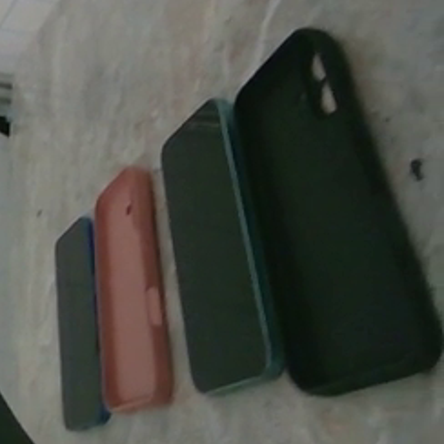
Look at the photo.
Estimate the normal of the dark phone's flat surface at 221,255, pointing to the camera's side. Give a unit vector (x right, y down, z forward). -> [-0.86, -0.09, -0.50]
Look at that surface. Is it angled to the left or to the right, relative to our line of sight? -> to the left
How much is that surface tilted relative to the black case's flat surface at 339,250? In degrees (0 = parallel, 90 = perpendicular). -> 2°
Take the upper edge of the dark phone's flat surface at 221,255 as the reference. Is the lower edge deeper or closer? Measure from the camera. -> closer
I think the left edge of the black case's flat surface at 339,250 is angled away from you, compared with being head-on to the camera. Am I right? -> yes
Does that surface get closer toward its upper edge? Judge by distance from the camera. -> no
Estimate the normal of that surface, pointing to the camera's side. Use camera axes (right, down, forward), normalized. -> [-0.86, -0.12, -0.50]
